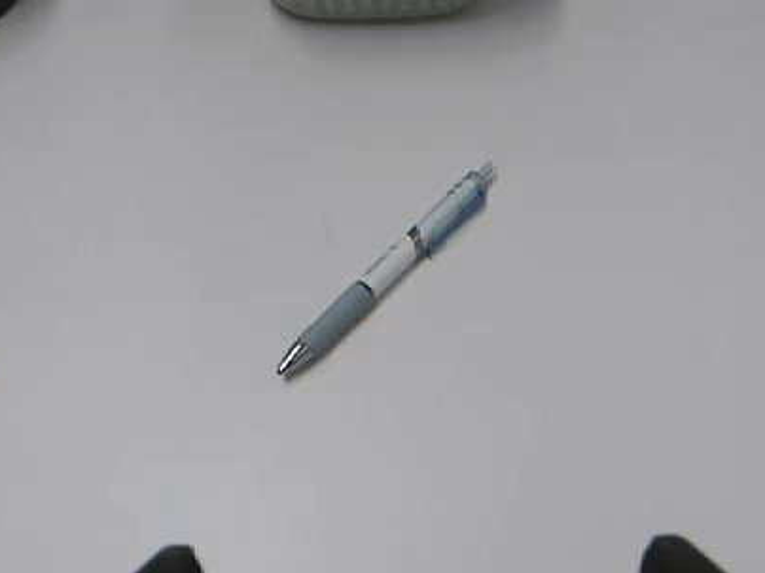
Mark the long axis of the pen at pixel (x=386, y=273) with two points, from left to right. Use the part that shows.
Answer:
(x=278, y=374) and (x=497, y=170)
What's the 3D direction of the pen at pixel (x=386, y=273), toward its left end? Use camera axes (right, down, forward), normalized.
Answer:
x=-0.66, y=0.61, z=-0.43
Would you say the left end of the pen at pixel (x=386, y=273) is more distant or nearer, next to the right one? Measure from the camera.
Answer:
Nearer
